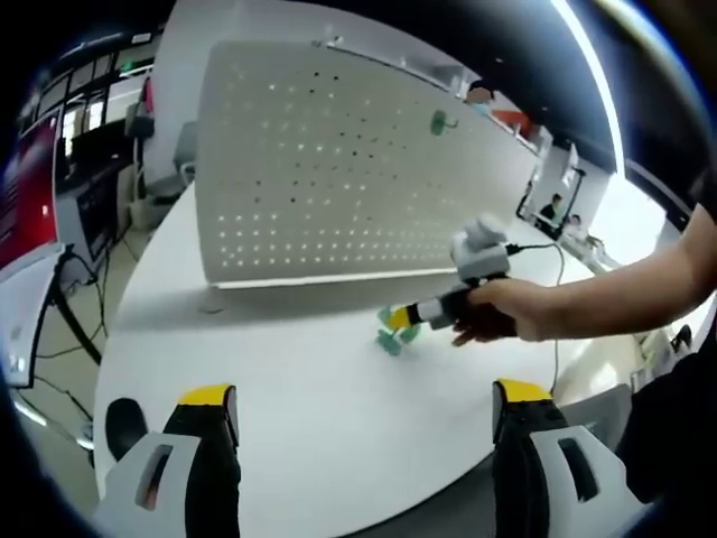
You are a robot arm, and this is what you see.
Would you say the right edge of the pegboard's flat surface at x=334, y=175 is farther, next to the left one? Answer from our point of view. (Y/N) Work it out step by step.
Normal (right, down, forward): [0.38, 0.59, -0.71]
Result: Y
